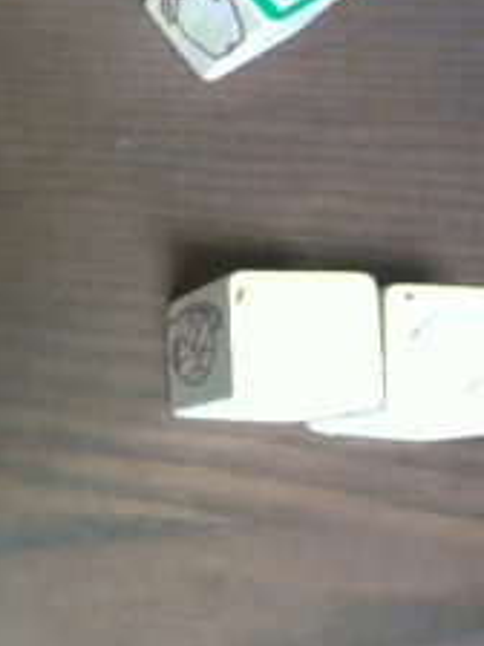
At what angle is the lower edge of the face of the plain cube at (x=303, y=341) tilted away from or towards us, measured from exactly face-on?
Towards by 11°.
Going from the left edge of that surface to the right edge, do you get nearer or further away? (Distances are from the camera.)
Further away.
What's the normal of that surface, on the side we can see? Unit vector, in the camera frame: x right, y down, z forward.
(0.45, -0.18, -0.87)
